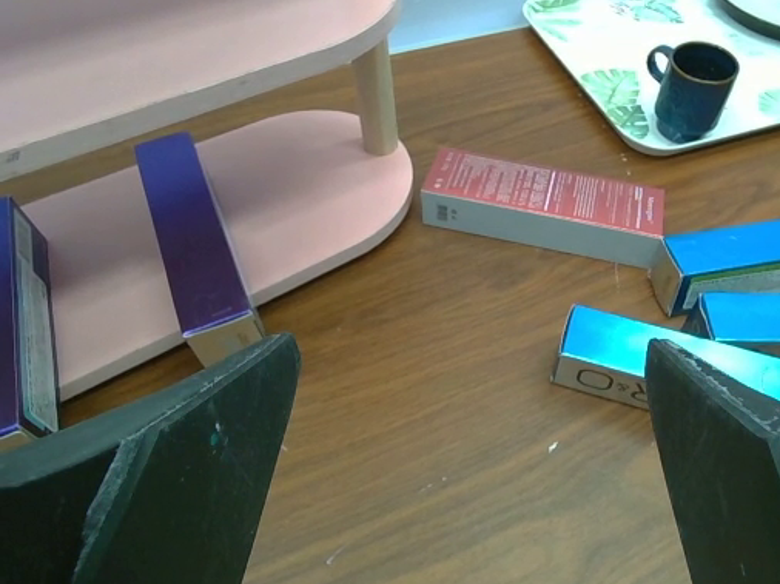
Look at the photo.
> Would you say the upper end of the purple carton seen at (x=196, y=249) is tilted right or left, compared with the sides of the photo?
Left
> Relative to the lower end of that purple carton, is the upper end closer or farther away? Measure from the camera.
Farther away
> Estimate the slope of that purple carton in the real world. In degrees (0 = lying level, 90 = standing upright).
0 degrees
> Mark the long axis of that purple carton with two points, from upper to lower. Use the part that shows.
(x=162, y=136) and (x=229, y=358)
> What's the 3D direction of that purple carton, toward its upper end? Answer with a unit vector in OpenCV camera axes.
(-0.38, -0.74, 0.56)
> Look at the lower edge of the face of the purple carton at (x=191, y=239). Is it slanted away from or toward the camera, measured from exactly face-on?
Toward
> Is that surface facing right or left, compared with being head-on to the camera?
Left
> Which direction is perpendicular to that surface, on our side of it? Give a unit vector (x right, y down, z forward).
(-0.09, -0.58, -0.81)
